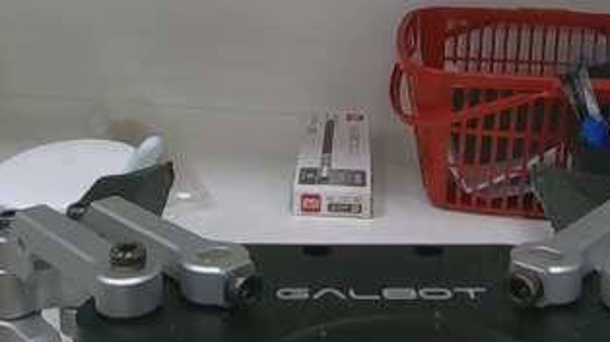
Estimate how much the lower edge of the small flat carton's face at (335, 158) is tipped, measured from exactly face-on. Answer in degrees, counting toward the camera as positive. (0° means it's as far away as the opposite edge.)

63

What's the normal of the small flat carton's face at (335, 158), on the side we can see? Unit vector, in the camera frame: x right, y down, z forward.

x=-0.01, y=-0.88, z=-0.47

